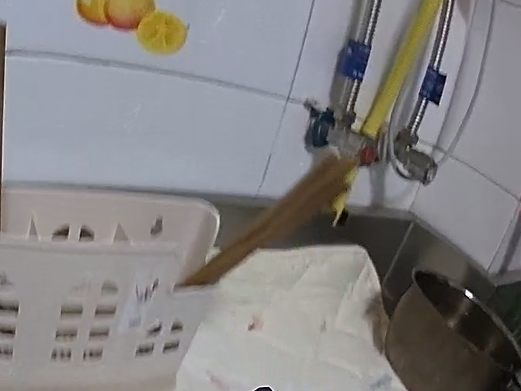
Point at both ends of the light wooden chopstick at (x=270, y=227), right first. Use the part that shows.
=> (x=352, y=159) and (x=184, y=292)
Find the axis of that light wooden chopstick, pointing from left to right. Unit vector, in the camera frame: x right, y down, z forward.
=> (0.69, -0.58, -0.43)
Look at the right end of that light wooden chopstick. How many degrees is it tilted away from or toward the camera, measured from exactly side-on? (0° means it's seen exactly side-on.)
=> toward by 28°
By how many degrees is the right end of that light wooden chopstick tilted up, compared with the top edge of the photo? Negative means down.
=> 38
